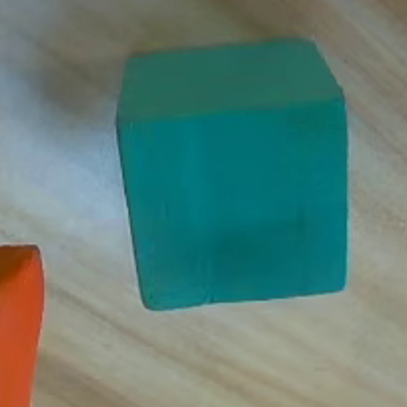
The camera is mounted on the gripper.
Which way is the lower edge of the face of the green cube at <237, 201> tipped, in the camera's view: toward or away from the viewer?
Away.

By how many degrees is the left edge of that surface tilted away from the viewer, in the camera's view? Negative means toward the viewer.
-5

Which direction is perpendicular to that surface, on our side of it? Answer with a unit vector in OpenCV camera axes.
x=0.04, y=0.43, z=-0.90

